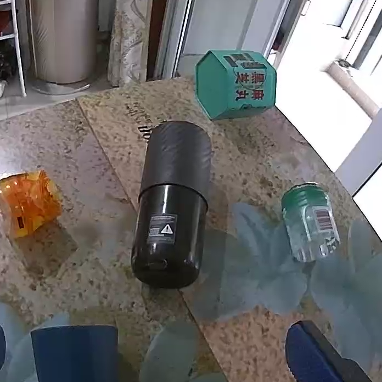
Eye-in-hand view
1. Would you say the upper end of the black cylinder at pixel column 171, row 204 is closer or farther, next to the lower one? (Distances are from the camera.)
farther
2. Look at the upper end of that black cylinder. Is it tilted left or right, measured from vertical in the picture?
right
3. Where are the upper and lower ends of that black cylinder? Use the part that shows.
column 184, row 121 and column 157, row 287
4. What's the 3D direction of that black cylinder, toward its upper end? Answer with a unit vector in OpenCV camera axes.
[0.11, -0.84, 0.53]
